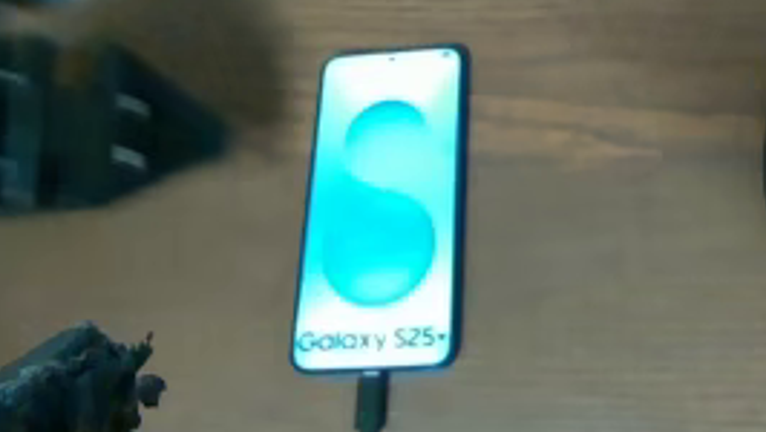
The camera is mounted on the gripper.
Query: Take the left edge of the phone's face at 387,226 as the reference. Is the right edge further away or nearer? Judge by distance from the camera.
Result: Nearer.
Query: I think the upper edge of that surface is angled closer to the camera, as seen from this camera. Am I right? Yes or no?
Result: No.
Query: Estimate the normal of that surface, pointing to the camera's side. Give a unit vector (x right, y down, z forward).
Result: x=-0.30, y=-0.31, z=-0.90
